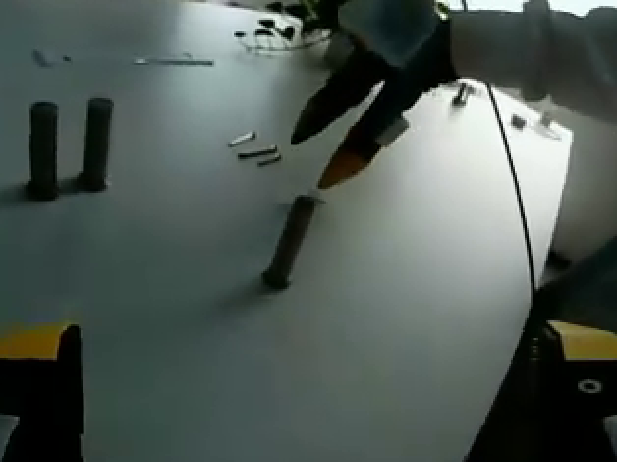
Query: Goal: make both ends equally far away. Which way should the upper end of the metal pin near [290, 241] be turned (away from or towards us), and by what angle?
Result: Turn it 35° away from us.
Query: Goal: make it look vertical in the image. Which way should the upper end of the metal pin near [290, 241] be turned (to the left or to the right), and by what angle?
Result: Turn it 22° to the left.
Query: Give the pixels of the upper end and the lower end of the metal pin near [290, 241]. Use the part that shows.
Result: [308, 195] and [272, 287]
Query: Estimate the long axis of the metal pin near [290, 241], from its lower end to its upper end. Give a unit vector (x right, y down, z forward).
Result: x=0.32, y=-0.79, z=-0.53
